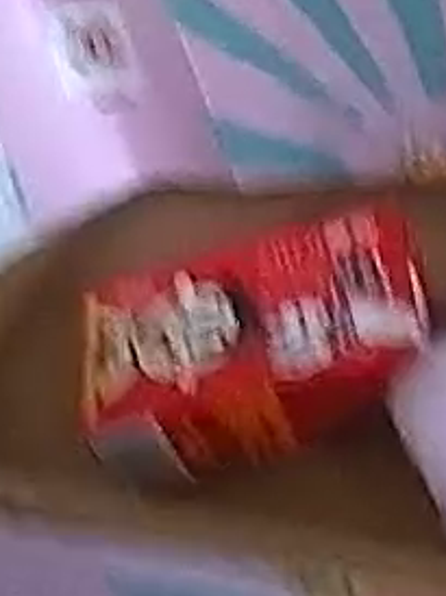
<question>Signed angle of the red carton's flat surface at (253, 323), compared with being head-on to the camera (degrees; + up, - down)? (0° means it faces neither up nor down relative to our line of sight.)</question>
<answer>36</answer>
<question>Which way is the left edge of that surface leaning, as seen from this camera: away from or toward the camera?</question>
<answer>away</answer>
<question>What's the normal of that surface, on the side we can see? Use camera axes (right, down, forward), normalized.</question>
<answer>[-0.34, -0.58, -0.74]</answer>
